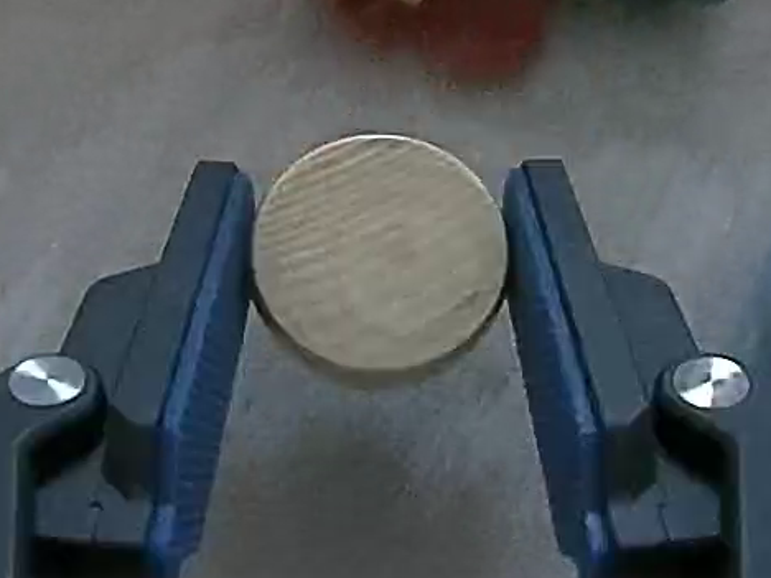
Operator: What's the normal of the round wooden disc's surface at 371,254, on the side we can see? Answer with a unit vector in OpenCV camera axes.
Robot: [0.02, -0.28, -0.96]
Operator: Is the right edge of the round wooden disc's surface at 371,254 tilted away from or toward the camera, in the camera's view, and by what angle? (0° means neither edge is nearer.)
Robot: Away by 1°
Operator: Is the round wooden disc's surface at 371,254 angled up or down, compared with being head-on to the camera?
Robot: Up
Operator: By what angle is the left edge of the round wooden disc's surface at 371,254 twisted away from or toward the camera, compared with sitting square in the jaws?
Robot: 0°
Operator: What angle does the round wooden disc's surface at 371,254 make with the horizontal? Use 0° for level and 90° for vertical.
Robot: 3°
